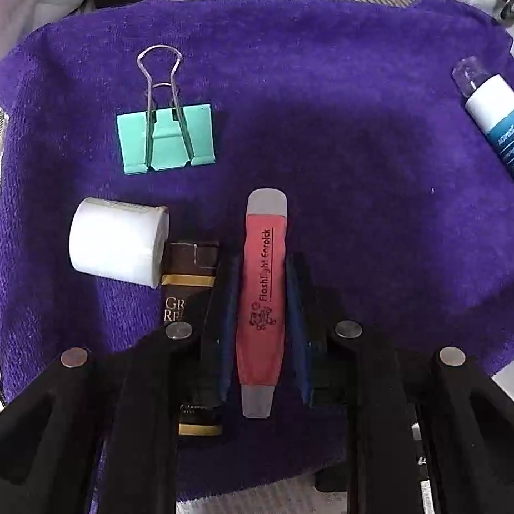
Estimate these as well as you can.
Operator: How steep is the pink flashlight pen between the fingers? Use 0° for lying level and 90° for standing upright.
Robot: 4 degrees
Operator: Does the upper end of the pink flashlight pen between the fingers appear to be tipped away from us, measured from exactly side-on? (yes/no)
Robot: yes
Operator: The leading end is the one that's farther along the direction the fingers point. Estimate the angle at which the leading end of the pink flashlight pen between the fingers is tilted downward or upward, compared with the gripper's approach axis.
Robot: upward by 41 degrees
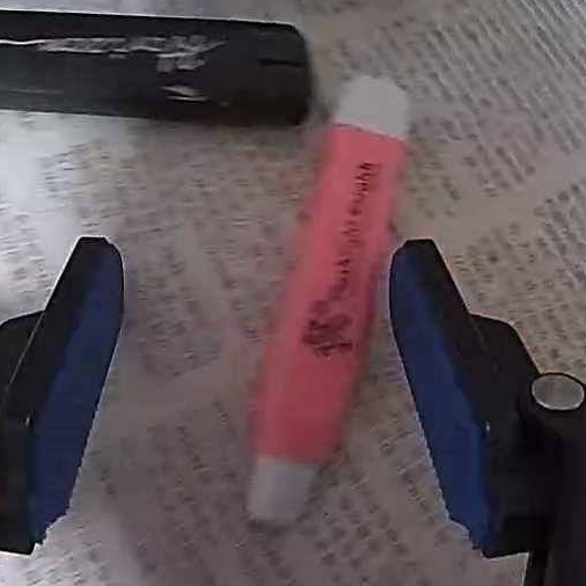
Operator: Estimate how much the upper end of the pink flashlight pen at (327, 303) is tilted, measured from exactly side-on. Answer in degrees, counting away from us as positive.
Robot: 16
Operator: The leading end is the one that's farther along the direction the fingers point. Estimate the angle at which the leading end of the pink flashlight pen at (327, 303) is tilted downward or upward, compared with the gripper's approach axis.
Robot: upward by 44 degrees
